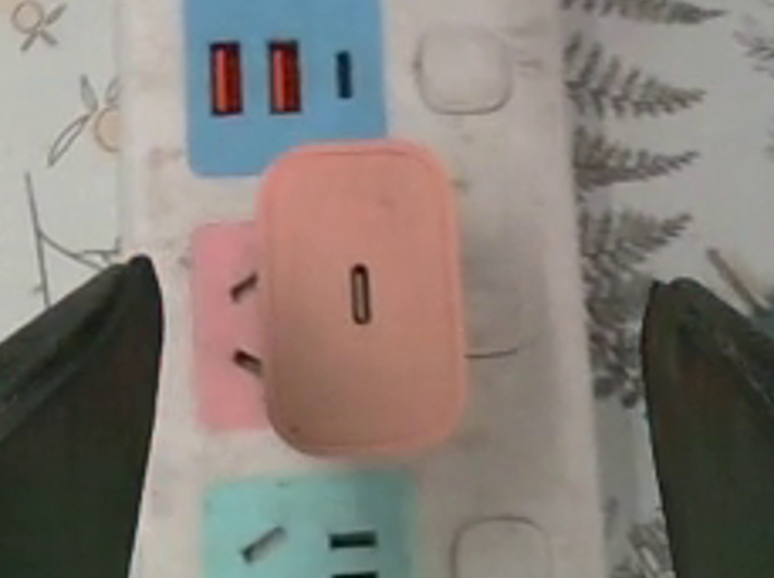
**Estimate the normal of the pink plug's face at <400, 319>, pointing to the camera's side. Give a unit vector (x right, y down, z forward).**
[0.08, -0.15, -0.99]

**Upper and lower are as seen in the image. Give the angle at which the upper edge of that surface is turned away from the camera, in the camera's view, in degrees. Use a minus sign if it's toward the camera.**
7

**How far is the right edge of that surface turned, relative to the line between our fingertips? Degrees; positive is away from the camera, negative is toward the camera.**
6

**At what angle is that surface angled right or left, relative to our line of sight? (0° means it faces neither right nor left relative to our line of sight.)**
5 degrees right

